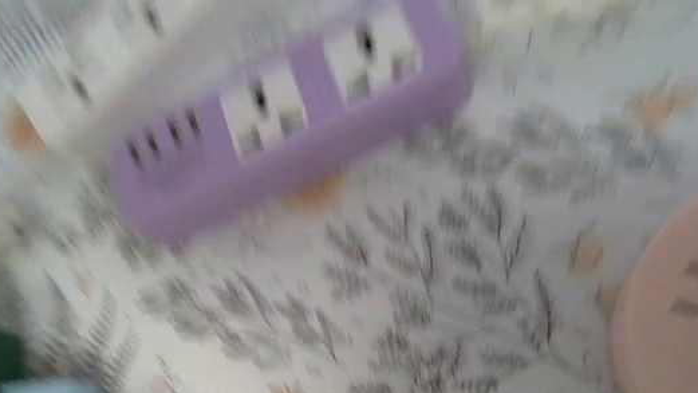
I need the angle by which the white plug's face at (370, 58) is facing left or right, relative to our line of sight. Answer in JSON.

{"direction": "left", "degrees": 17}

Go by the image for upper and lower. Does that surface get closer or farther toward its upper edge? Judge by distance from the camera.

farther

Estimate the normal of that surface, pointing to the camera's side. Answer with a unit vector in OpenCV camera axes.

x=-0.27, y=-0.40, z=-0.88

